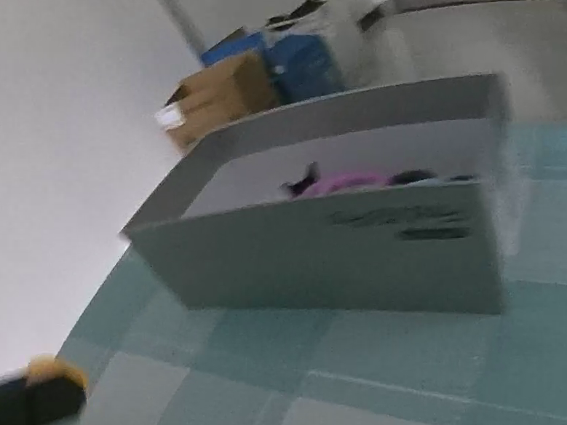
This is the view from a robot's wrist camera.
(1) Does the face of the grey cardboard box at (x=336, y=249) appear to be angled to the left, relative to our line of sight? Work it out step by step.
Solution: Normal (right, down, forward): x=-0.39, y=0.64, z=-0.66
Result: yes
